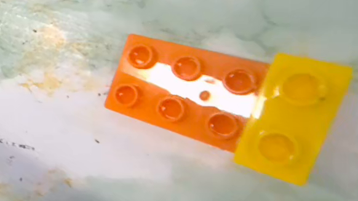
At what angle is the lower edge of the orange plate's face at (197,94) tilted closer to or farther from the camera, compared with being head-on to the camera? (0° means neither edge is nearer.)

closer by 6°

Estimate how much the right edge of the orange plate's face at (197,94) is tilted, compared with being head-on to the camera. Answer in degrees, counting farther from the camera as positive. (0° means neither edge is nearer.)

-5

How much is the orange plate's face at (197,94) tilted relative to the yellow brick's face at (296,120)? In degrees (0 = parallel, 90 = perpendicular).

4°

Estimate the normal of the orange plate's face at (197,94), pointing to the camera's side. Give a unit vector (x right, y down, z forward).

(-0.12, -0.09, -0.99)

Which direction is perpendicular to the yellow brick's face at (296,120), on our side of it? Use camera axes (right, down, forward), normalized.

(-0.07, -0.02, -1.00)

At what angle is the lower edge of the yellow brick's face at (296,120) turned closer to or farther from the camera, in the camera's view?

0°

